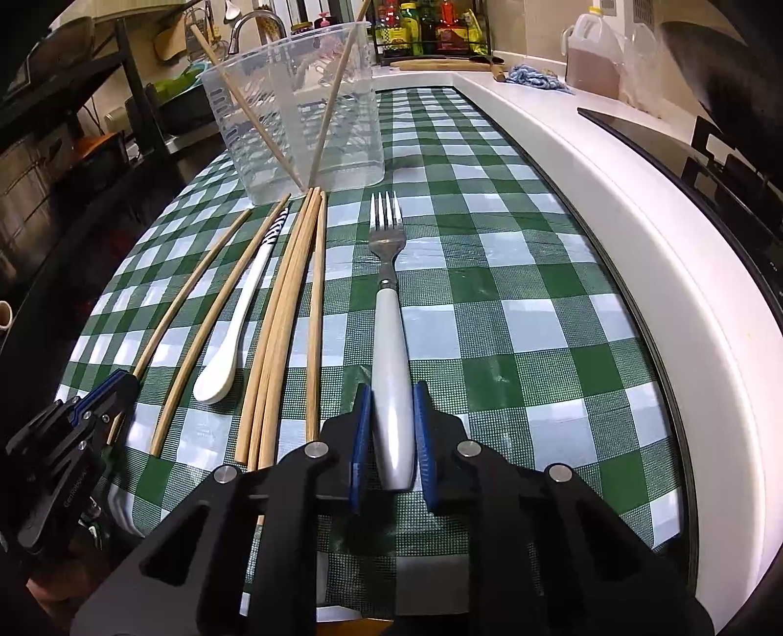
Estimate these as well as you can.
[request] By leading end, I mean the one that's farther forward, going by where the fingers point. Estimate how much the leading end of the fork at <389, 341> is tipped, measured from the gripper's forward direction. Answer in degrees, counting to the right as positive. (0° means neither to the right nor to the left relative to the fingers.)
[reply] -4
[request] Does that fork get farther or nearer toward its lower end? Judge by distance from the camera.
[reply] nearer
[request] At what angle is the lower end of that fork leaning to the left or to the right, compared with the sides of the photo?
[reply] to the right by 3°
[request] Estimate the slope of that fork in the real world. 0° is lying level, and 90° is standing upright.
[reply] 2°
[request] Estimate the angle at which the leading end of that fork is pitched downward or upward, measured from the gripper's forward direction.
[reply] upward by 35°
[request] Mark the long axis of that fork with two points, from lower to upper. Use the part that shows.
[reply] <398, 490> and <381, 192>
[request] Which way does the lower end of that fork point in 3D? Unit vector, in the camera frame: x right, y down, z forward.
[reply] x=0.05, y=0.76, z=-0.65
